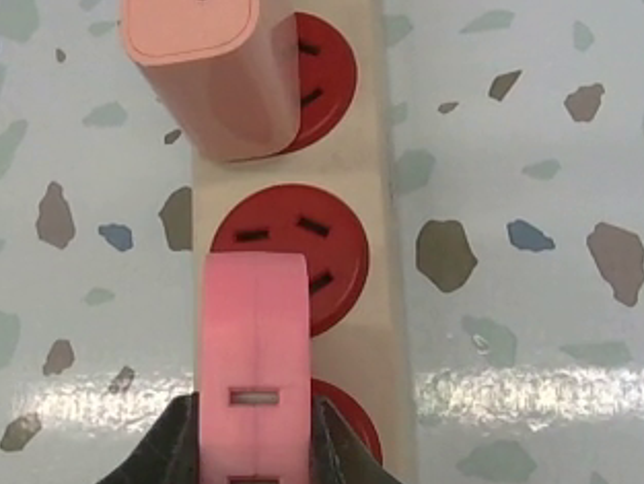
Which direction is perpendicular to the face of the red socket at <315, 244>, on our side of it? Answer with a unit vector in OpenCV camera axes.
x=-0.19, y=-0.34, z=-0.92
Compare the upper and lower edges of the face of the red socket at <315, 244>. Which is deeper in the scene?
the upper edge
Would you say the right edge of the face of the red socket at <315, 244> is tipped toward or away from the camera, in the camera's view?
toward the camera
